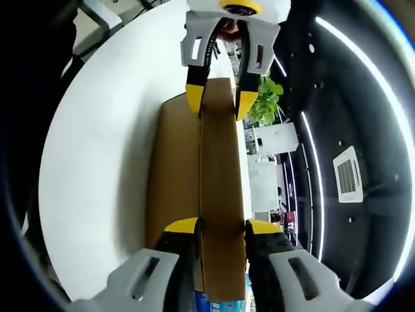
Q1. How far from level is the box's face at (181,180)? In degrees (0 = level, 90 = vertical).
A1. 87 deg

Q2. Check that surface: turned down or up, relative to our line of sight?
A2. up

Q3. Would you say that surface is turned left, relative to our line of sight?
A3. yes

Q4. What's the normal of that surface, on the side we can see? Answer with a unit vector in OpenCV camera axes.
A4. x=-0.49, y=-0.35, z=-0.80

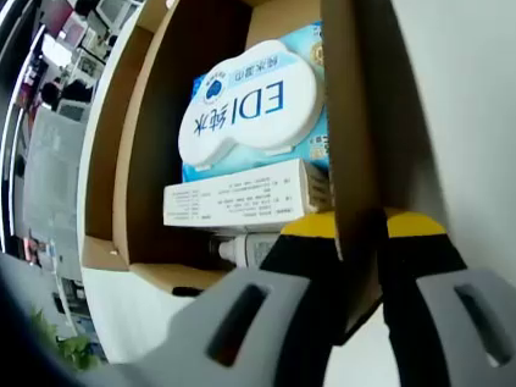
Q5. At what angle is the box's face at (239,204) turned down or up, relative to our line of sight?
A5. up by 7 deg

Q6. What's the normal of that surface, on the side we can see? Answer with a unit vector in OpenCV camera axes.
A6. x=-0.63, y=-0.12, z=-0.77

